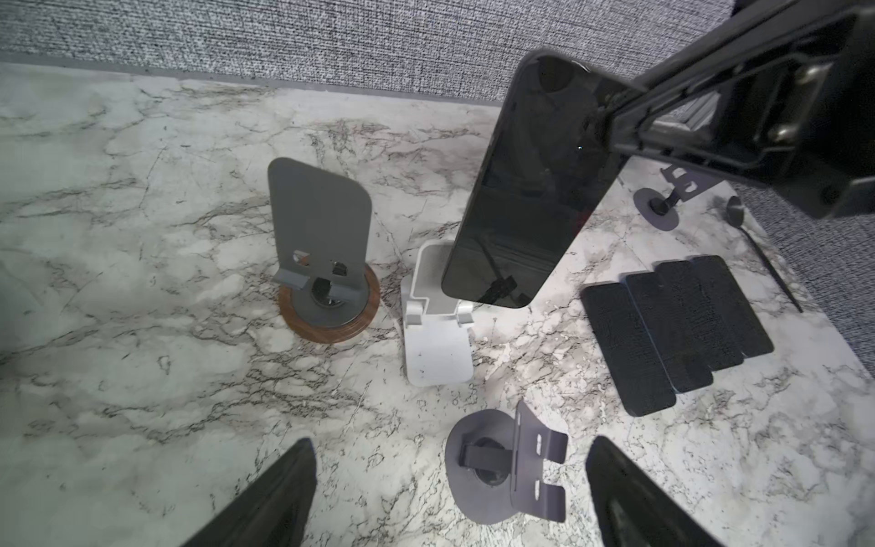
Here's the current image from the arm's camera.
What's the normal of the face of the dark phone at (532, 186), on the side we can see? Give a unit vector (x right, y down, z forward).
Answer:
(-0.07, 0.69, -0.72)
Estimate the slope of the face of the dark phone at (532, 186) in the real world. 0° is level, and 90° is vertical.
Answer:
75°.
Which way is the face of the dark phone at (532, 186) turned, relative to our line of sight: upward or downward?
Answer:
Down.
